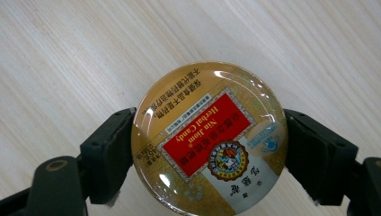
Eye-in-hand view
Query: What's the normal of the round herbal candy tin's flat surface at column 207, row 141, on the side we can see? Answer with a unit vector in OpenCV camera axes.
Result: x=0.02, y=-0.01, z=-1.00
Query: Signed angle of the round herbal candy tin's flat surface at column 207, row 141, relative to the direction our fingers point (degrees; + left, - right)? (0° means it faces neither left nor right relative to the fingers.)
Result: 0
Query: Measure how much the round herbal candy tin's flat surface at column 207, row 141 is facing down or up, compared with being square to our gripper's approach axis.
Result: 19° up.
